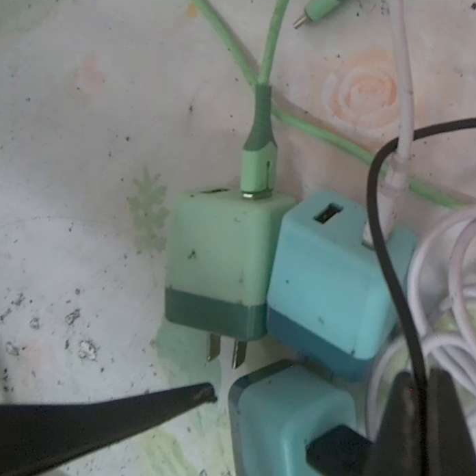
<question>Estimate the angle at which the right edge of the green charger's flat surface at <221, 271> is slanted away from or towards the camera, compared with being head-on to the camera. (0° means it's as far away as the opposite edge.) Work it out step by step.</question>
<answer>Normal (right, down, forward): (-0.58, 0.17, -0.79)
Result: 38° towards</answer>
